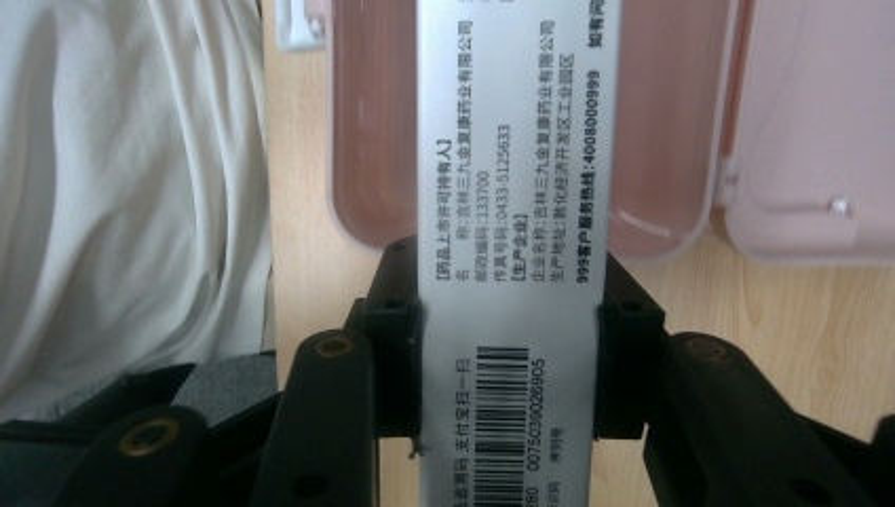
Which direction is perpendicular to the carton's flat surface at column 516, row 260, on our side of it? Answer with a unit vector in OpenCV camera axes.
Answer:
[-0.03, 0.19, -0.98]
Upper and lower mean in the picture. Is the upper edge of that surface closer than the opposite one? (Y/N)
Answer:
Y
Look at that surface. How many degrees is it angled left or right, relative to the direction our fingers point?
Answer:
2 degrees left
